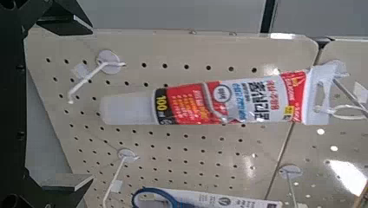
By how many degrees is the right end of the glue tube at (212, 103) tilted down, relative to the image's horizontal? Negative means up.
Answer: -4
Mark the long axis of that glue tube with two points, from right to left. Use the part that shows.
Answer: (346, 93) and (100, 112)
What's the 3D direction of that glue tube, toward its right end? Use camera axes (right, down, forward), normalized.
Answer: [0.99, -0.08, -0.13]
